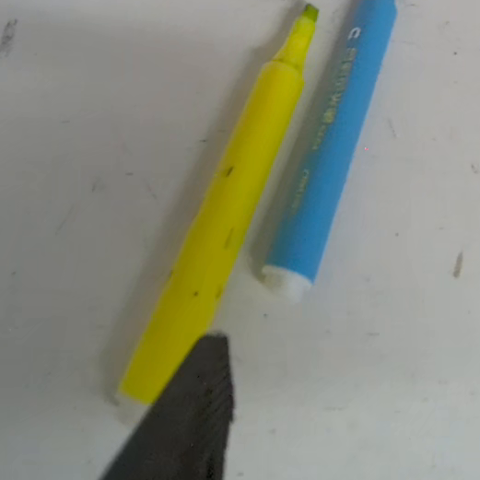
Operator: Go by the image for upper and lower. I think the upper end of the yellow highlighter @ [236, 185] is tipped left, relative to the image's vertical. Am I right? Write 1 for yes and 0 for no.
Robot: 0
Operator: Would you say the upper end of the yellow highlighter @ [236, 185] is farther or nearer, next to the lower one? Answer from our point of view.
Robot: farther
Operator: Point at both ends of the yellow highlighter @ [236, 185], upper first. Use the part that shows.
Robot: [311, 4] and [145, 404]
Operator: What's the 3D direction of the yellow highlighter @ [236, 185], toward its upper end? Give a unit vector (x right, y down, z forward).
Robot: (0.37, -0.91, 0.17)
